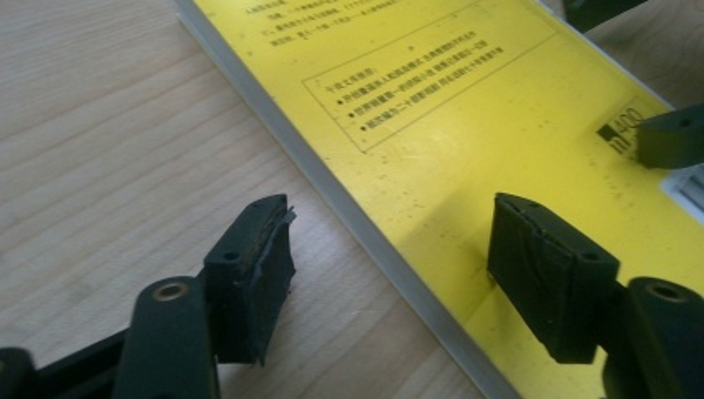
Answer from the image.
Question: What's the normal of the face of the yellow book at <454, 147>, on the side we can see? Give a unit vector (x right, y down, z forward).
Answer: [0.18, -0.42, -0.89]

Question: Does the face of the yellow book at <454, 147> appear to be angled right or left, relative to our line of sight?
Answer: Right.

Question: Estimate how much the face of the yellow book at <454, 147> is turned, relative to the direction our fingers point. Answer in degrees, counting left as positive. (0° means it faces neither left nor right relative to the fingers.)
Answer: -14

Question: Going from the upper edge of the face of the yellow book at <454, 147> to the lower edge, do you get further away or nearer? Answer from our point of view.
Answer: Nearer.

